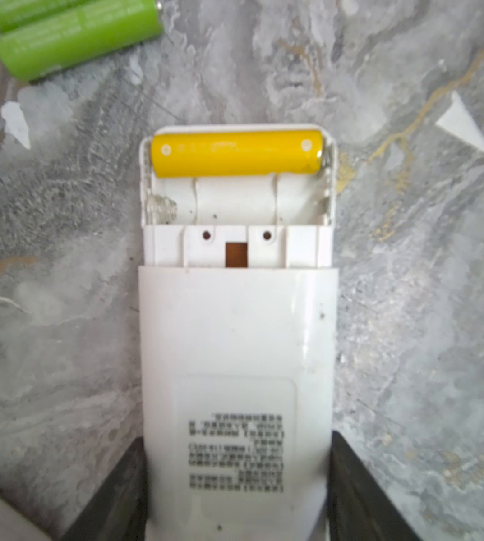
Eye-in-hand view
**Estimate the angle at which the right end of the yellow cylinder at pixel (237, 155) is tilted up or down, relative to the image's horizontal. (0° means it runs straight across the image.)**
up by 1 deg

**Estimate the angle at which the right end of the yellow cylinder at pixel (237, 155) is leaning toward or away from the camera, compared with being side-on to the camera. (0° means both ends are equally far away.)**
toward the camera by 4 deg

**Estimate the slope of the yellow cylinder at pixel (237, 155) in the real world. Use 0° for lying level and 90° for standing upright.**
4 deg

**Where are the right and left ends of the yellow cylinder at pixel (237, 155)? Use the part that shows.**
(322, 154) and (151, 157)

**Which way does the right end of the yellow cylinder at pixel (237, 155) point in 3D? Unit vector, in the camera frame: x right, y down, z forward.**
x=1.00, y=0.01, z=-0.05

